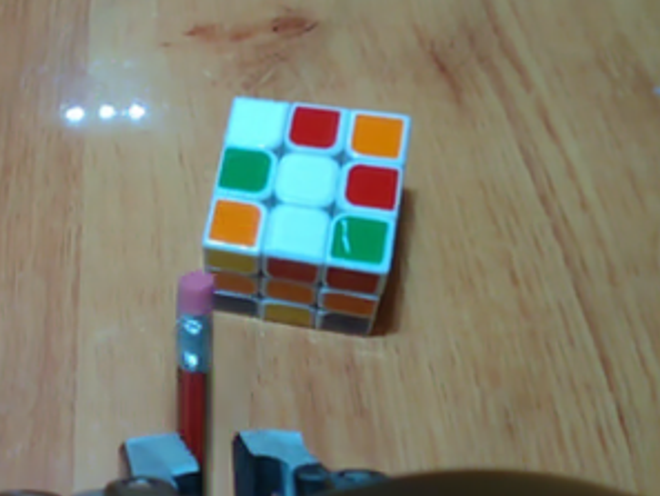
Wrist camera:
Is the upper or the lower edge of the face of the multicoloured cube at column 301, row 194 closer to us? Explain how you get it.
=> Normal (right, down, forward): (0.08, -0.41, -0.91)
Result: lower
